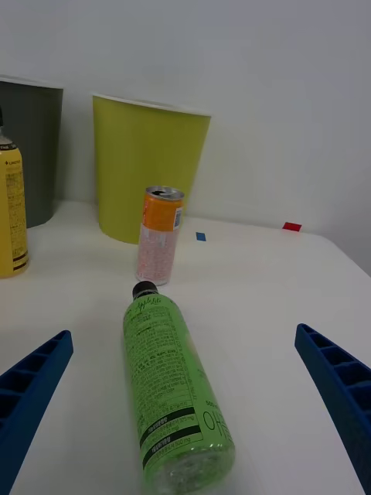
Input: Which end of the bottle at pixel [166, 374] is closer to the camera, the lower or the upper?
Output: the lower end
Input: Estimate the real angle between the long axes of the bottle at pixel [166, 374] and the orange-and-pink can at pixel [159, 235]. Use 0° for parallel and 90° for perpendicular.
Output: 89 deg
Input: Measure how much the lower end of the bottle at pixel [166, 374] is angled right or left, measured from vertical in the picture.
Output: 14 deg right
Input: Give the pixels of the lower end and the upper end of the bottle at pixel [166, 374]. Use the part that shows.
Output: [194, 490] and [144, 281]
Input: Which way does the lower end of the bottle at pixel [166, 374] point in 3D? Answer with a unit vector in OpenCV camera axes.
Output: x=0.25, y=0.50, z=-0.83
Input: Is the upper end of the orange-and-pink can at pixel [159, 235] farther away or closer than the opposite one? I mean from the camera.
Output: closer
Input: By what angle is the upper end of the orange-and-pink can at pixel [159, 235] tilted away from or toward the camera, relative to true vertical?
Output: 0 deg
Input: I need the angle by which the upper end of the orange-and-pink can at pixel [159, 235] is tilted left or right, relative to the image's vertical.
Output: 8 deg right
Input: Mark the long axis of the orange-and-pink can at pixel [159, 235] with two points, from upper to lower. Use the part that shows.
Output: [166, 186] and [152, 284]
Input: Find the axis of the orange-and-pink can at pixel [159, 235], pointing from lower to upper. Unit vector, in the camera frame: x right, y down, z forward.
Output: x=0.17, y=-0.87, z=-0.45
